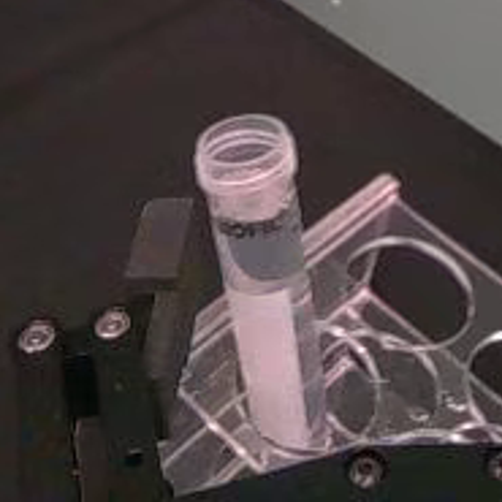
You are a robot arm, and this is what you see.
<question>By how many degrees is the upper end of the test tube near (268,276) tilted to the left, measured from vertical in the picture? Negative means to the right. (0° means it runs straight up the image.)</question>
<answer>10</answer>
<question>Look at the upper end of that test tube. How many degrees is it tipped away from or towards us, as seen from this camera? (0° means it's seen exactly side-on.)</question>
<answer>41 degrees towards us.</answer>
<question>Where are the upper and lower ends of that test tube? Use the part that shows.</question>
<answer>(240,116) and (299,453)</answer>
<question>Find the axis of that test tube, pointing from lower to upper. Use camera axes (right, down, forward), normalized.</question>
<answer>(-0.16, -0.77, -0.62)</answer>
